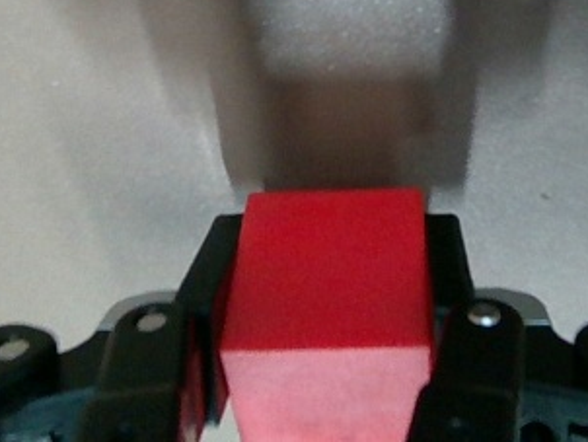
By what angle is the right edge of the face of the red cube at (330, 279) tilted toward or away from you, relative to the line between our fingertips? 0 degrees.
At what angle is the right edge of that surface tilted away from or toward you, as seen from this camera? Toward me by 4 degrees.
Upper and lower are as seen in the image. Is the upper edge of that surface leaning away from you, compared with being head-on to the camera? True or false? True.
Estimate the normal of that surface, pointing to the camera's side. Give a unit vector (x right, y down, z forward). (-0.08, -0.64, -0.76)
